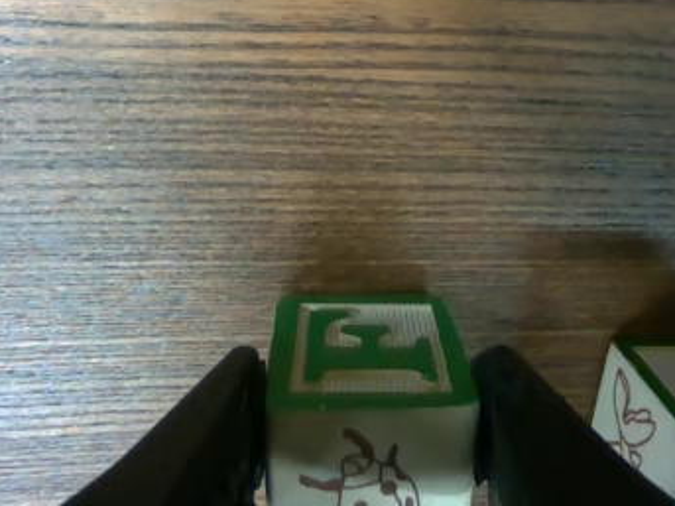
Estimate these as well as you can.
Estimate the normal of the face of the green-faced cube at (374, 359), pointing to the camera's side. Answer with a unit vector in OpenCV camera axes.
[0.00, -0.91, -0.42]

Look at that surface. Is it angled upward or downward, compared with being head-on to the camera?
upward

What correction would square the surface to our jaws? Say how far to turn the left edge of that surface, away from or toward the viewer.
turn it 1 degree away from the viewer

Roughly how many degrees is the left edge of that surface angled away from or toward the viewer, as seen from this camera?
3 degrees toward the viewer

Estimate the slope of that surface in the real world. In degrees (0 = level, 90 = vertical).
89 degrees

